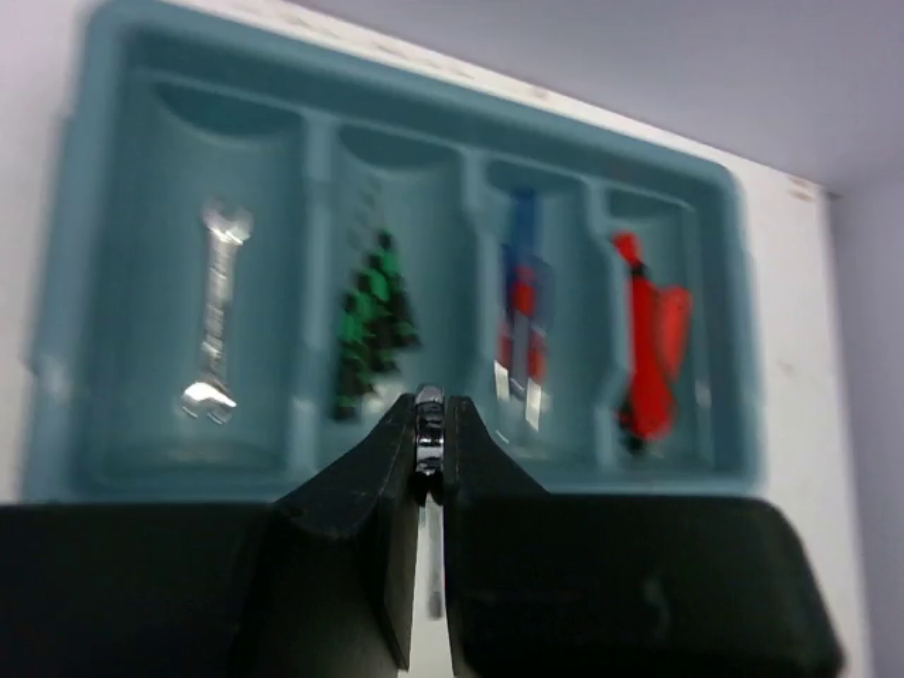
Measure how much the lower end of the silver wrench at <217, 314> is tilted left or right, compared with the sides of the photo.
6 deg left
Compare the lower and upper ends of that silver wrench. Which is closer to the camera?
lower
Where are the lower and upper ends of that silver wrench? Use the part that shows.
<205, 422> and <229, 206>
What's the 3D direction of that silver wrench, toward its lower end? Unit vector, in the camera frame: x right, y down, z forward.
x=-0.03, y=0.98, z=-0.20
